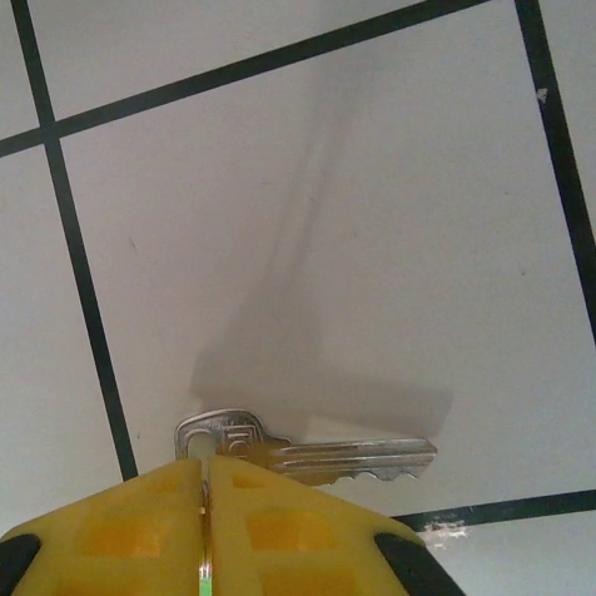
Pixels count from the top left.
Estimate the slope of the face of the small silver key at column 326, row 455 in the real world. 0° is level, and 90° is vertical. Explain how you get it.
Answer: Normal (right, down, forward): [0.03, 0.00, -1.00]
Up: [0.01, 0.04, -1.00]
Result: 3 deg
